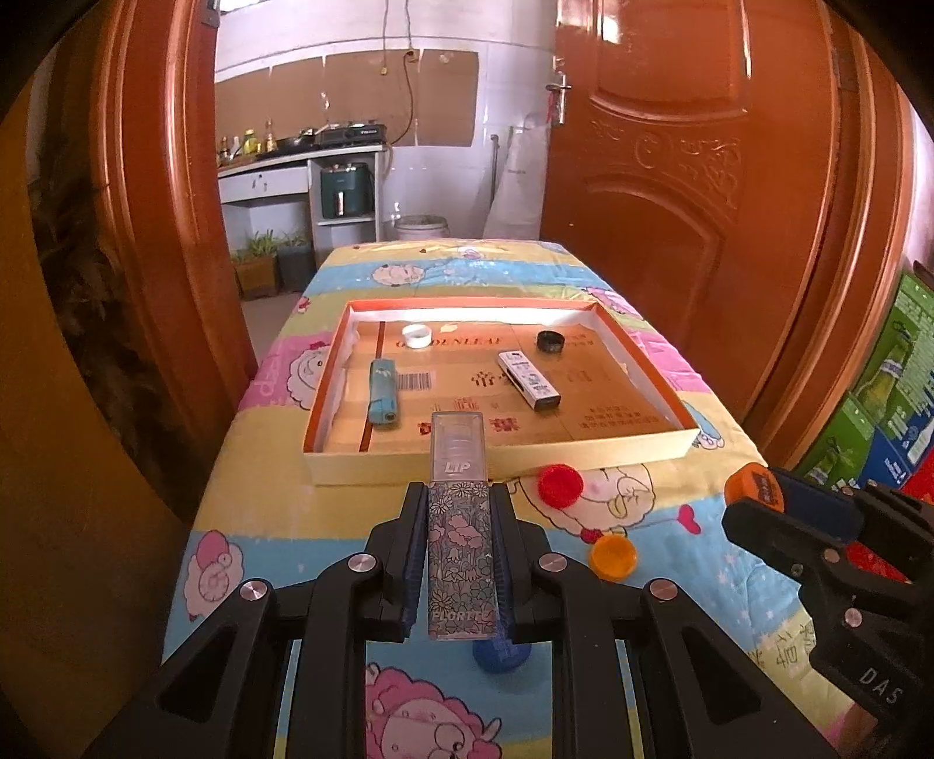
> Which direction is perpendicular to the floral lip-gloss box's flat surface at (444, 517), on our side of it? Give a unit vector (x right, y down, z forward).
x=0.04, y=-0.69, z=-0.72
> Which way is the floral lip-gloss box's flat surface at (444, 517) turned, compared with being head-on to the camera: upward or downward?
upward
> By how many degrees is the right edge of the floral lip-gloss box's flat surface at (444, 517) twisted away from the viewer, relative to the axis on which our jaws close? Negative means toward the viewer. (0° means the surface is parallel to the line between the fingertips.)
1
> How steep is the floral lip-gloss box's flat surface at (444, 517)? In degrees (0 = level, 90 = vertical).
9°
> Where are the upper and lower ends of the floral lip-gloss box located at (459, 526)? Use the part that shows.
(459, 412) and (460, 639)
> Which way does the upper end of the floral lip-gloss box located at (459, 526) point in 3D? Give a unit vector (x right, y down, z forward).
x=-0.01, y=-0.73, z=0.68
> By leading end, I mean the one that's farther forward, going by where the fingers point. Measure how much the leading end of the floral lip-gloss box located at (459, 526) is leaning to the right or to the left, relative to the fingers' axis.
0°
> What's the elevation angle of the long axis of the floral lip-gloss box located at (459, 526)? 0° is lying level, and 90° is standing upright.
10°
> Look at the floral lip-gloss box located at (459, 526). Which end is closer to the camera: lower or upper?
the lower end
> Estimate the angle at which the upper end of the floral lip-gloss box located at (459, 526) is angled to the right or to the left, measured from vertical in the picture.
0°
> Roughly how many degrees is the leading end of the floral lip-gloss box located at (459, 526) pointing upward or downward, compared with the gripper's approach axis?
upward by 35°
